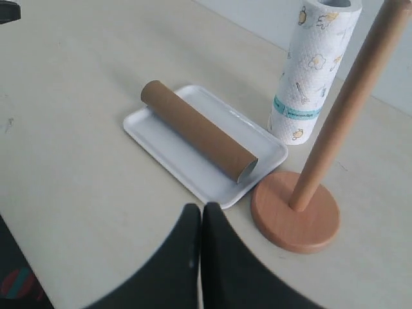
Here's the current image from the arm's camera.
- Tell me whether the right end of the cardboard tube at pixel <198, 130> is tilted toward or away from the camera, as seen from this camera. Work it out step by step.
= Ends: right <249, 174>; left <145, 85>
Axis, left to right (right, down, forward): [0.69, 0.61, -0.40]
Result: toward
